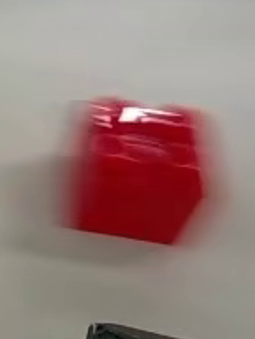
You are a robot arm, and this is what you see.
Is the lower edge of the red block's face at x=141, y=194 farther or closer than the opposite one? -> Farther.
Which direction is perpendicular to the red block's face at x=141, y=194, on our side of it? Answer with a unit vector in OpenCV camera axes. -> [0.03, 0.43, -0.90]
